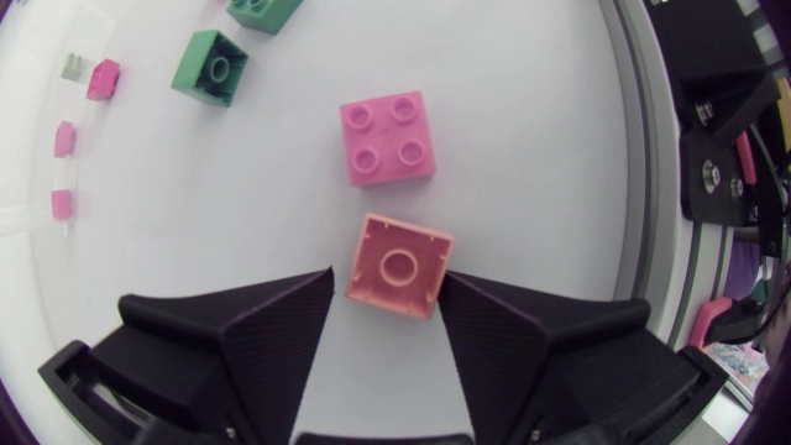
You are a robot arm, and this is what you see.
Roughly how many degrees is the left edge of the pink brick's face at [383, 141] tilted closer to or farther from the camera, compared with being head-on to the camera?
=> 8° farther
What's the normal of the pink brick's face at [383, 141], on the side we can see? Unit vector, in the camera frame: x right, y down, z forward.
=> x=-0.10, y=0.06, z=-0.99
